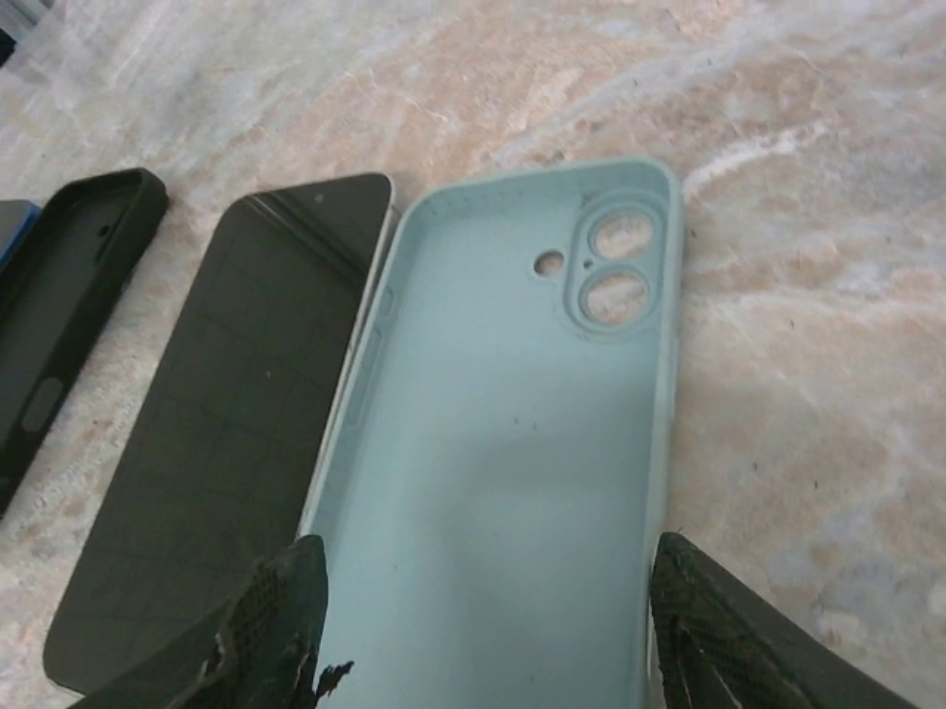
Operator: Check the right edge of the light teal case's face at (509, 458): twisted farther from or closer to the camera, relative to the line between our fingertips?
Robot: closer
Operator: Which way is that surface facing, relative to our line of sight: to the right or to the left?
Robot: left
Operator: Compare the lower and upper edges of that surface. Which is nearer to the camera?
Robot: lower
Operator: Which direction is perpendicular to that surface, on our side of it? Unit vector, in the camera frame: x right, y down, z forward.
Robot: (-0.37, -0.44, -0.82)
